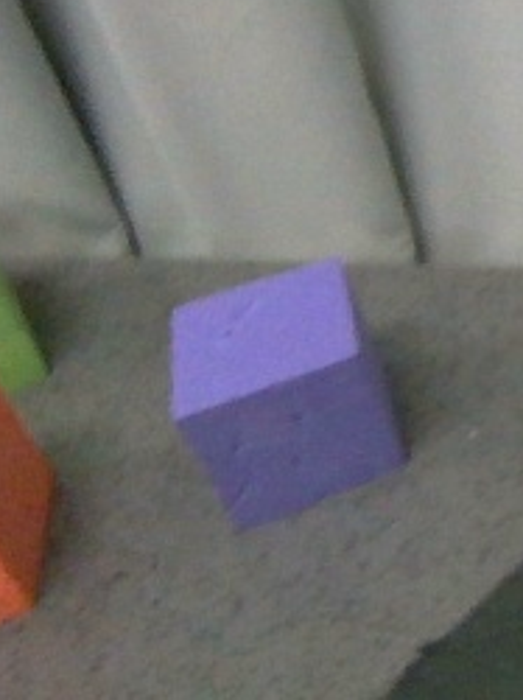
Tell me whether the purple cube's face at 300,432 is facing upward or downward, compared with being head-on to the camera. down
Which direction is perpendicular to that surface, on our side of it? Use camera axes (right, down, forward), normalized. x=0.15, y=0.64, z=-0.76
